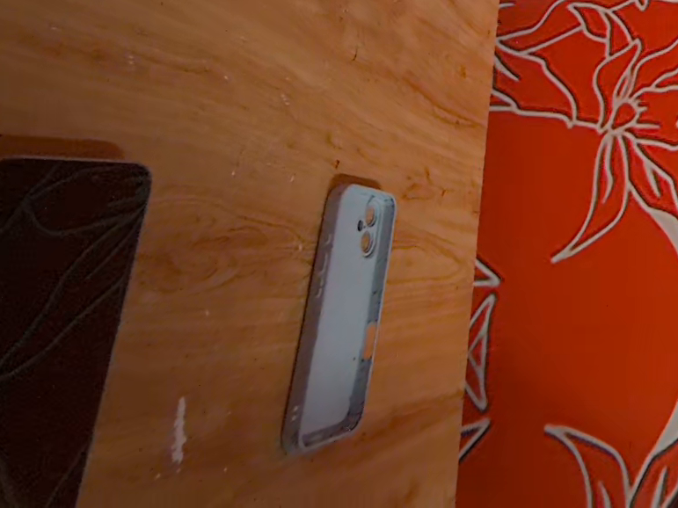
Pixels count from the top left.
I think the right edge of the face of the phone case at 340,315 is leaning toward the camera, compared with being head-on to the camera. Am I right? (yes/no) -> no
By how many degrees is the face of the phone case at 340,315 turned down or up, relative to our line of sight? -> 1° down
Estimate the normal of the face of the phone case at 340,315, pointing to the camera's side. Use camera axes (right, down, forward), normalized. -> x=0.89, y=0.00, z=-0.45
